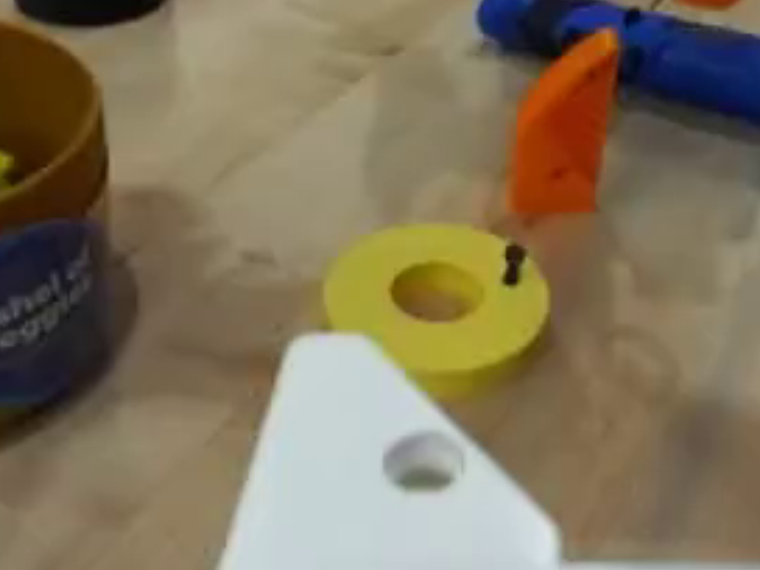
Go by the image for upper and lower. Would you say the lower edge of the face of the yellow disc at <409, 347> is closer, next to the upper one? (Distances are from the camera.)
yes
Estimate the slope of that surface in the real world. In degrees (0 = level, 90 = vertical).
1 degree
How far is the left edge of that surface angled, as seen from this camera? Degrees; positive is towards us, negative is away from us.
1
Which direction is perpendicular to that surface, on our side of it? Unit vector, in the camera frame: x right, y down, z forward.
[0.00, -0.76, -0.65]
